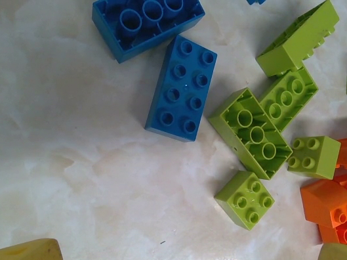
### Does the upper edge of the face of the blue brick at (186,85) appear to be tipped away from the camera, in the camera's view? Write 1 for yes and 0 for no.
1

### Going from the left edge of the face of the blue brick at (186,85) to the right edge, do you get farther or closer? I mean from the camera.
farther

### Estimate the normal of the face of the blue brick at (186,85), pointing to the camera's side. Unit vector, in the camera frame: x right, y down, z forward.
(0.32, -0.09, -0.94)

